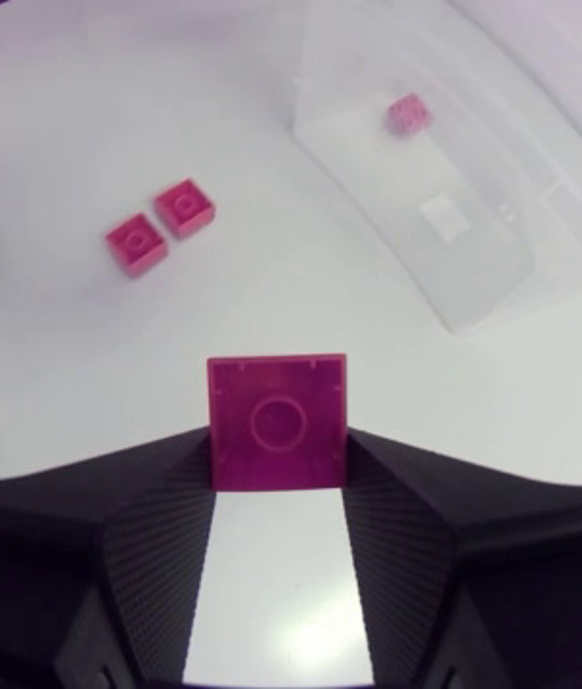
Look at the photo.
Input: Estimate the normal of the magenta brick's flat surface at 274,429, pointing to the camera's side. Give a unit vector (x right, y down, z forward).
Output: x=0.04, y=0.01, z=-1.00
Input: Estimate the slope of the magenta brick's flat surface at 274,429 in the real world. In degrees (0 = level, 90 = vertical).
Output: 19 deg.
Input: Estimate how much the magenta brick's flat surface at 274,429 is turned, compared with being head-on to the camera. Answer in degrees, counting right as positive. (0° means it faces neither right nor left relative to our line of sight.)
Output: 0
